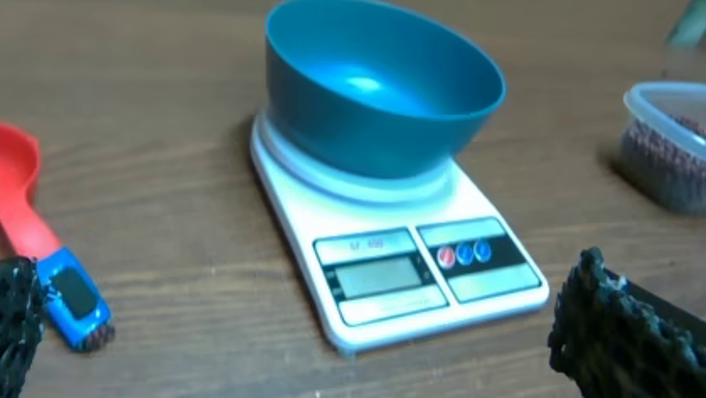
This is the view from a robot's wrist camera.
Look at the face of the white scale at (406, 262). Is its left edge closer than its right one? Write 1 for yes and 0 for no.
1
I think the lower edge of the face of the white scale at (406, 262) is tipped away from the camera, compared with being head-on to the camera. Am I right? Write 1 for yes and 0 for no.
0
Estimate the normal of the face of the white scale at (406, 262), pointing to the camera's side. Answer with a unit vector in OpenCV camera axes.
x=0.31, y=-0.65, z=-0.69
